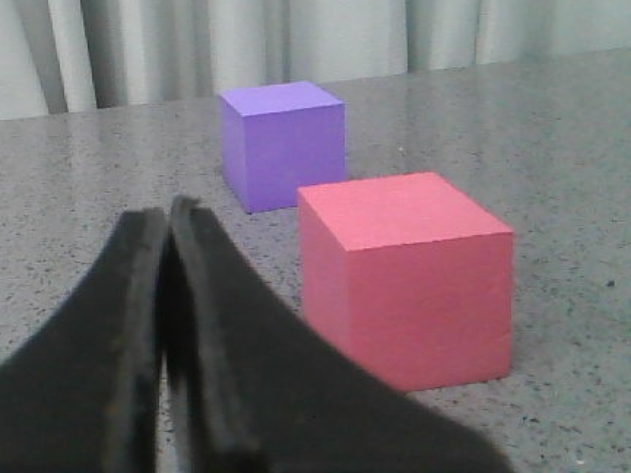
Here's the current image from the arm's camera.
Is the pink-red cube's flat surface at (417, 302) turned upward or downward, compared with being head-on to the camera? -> Down.
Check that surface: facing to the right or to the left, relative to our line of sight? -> Right.
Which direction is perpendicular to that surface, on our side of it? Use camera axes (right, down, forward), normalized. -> (0.26, 0.42, -0.87)
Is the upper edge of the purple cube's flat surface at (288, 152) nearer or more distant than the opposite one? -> Nearer.
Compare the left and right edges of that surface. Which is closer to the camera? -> Left.
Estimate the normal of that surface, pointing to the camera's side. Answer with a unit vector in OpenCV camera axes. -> (0.33, 0.42, -0.85)
